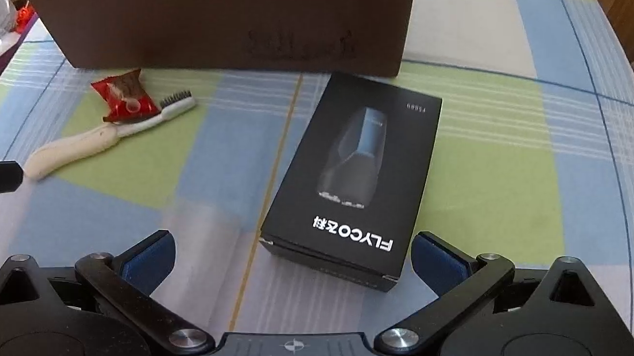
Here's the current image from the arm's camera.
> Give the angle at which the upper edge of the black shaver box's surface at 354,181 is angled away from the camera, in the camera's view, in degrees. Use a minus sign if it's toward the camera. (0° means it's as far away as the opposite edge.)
27
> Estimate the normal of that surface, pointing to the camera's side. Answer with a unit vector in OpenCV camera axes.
[-0.03, -0.46, -0.89]
